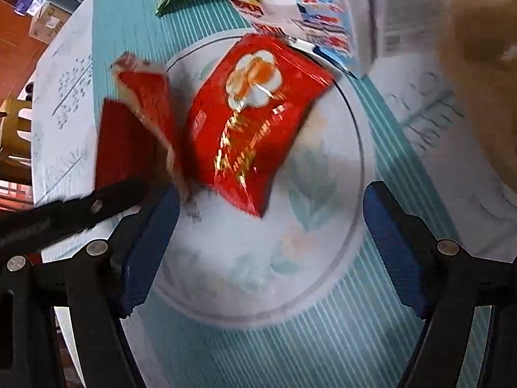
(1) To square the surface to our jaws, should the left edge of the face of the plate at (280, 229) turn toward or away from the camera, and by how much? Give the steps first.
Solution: Normal (right, down, forward): [-0.47, -0.03, -0.88]
Line between the fingertips: [1.00, 0.01, -0.04]
Result: Turn it 26 degrees toward the camera
